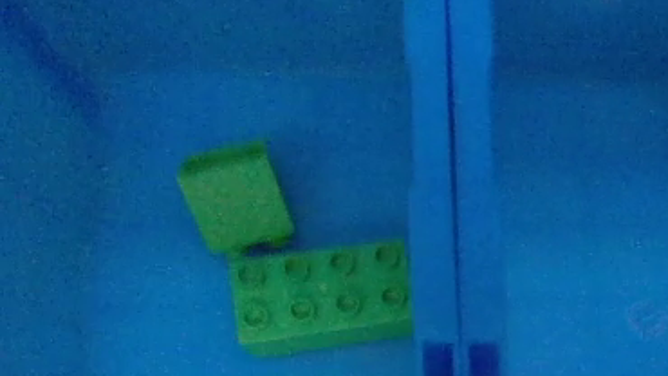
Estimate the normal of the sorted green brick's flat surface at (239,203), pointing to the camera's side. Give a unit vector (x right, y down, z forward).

[0.02, 0.36, -0.93]

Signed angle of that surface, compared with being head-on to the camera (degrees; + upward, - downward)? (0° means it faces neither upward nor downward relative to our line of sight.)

-23

